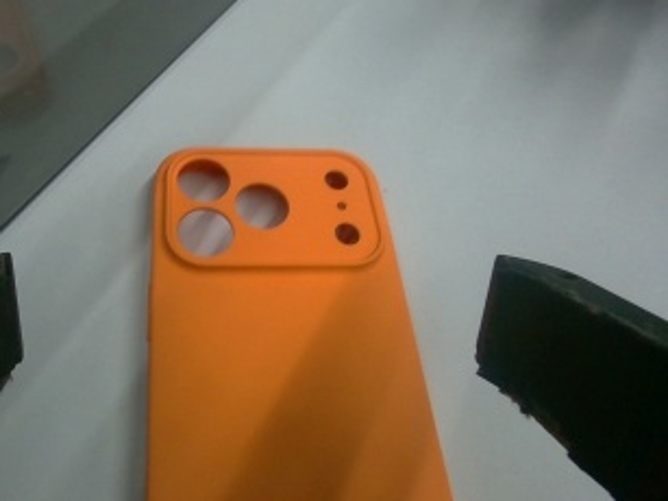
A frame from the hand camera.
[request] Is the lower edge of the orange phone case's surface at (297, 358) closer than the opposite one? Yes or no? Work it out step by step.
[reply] Normal (right, down, forward): x=0.29, y=-0.42, z=-0.86
Result: Yes.
